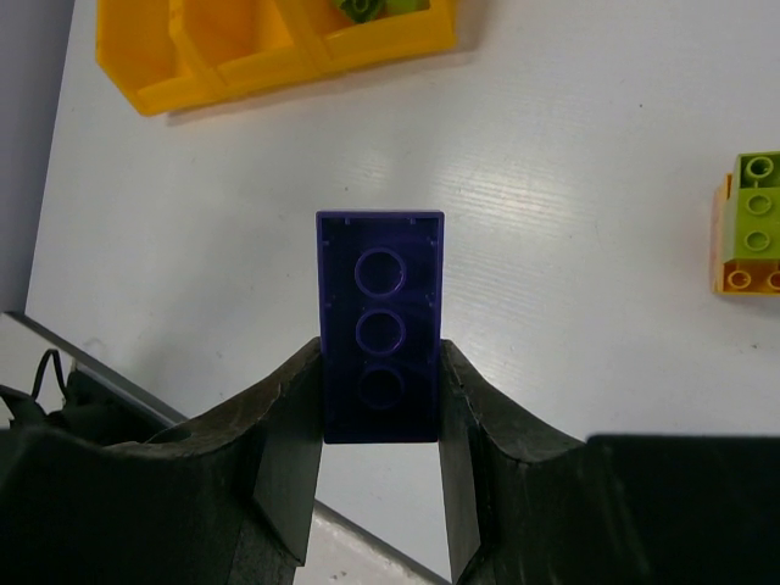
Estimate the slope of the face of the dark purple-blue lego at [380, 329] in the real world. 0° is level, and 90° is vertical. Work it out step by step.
Normal (right, down, forward): [0.03, 0.20, -0.98]
Up: [-0.49, 0.01, -0.87]
Result: 32°

